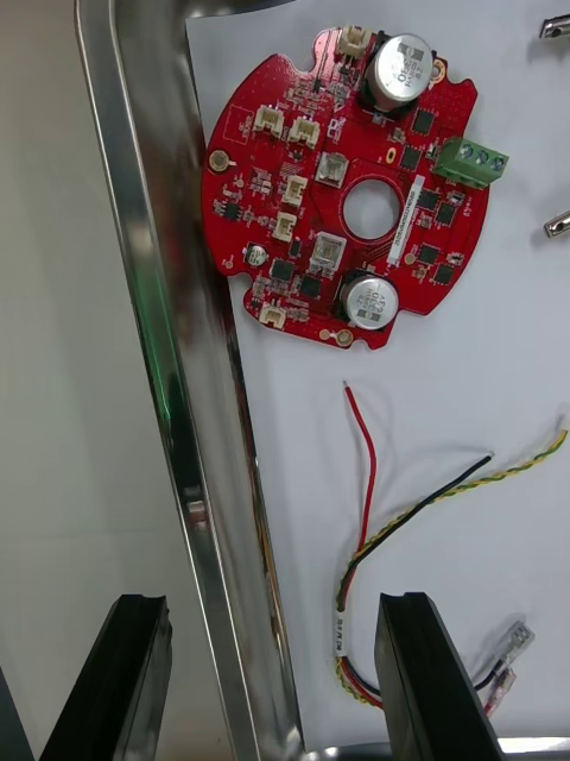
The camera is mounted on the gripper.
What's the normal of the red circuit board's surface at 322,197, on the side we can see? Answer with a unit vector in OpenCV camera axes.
(0.06, 0.31, -0.95)
